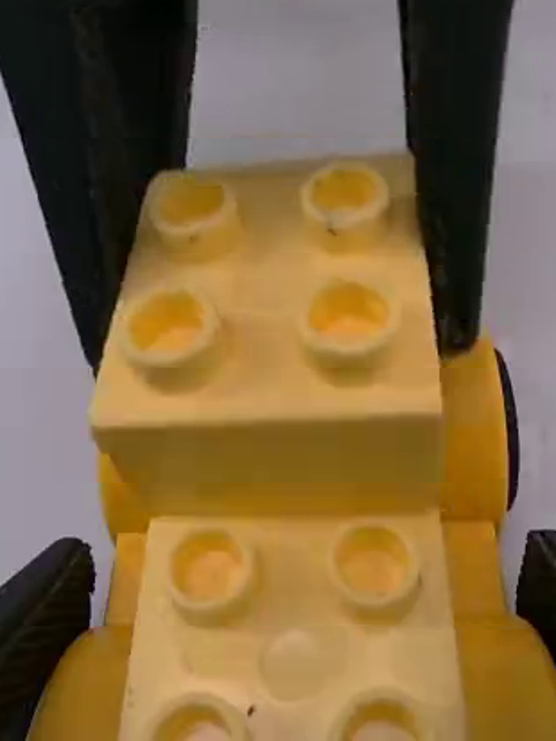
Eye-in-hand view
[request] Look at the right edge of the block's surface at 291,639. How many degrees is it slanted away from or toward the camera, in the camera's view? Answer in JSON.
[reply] {"direction": "toward", "degrees": 7}
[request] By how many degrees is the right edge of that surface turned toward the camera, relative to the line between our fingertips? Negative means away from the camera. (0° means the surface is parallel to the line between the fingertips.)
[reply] 5
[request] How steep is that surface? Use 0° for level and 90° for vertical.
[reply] 3 deg.
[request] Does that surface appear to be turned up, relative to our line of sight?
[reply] Yes.
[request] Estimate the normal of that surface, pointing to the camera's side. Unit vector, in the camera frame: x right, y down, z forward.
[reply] x=-0.13, y=-0.55, z=-0.82
